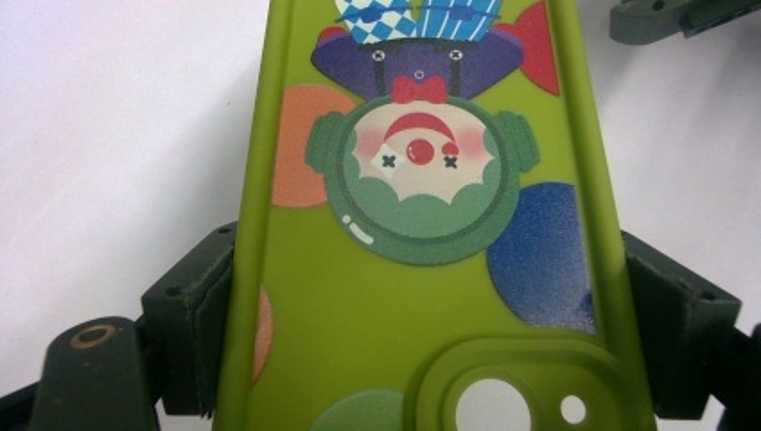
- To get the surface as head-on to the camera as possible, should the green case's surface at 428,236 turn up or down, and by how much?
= turn it 13 degrees down
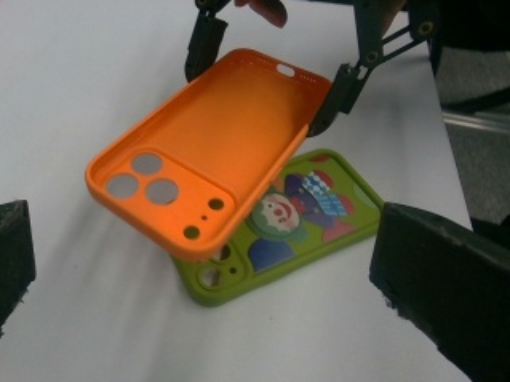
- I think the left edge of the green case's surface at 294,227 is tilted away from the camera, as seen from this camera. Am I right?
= no
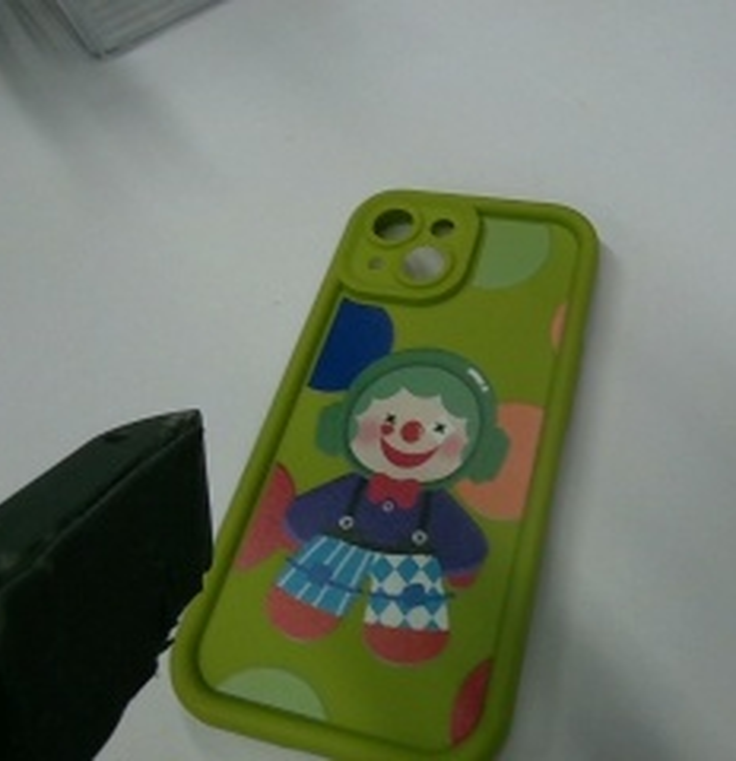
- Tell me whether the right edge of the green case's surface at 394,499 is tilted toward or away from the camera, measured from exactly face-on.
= toward
